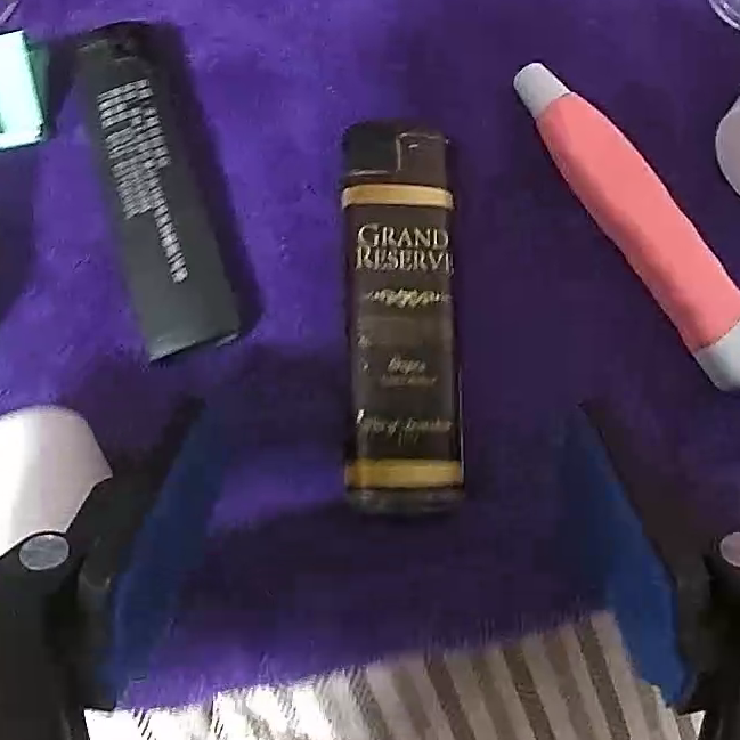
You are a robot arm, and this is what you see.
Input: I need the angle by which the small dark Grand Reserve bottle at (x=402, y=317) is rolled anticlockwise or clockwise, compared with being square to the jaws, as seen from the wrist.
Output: 0°.
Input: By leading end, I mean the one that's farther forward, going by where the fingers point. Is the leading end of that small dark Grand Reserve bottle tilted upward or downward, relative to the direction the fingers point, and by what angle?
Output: 55° up.
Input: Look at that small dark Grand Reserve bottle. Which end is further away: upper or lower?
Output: Upper.
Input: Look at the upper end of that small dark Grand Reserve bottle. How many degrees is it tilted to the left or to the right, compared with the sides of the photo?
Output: 0°.
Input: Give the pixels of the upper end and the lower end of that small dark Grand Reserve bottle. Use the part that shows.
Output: (x=402, y=122) and (x=402, y=512)
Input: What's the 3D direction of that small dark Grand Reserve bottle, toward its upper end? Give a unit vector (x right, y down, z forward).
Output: x=0.01, y=-0.99, z=0.16
